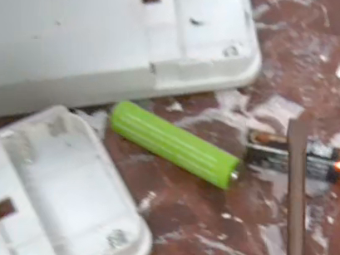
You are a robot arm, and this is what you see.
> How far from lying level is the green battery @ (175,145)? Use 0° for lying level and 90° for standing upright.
1 deg
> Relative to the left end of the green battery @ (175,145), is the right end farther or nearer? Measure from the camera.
Nearer
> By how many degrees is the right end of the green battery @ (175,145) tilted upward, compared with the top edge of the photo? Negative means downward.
-28
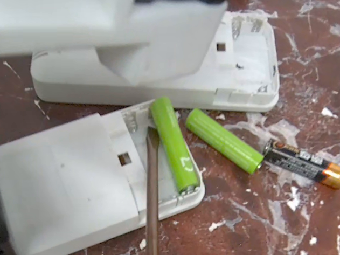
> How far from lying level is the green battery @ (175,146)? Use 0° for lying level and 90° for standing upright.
2 deg
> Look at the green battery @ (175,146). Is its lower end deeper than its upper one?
No
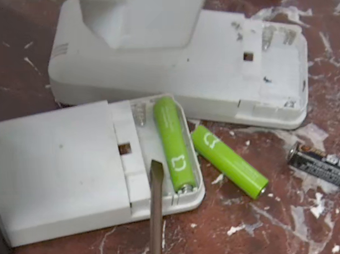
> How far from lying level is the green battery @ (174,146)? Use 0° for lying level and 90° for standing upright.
6 deg
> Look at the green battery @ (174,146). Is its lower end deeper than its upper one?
No
